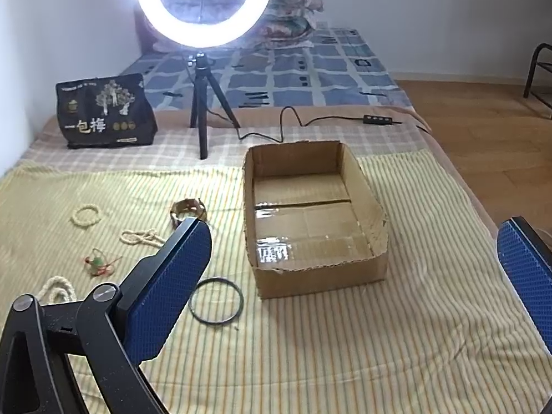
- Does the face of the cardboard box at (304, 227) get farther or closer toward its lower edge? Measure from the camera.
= closer
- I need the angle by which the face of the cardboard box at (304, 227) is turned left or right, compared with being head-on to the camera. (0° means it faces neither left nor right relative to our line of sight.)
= 1 deg left
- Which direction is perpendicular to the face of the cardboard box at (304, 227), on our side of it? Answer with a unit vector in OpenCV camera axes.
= [-0.05, -0.75, -0.66]
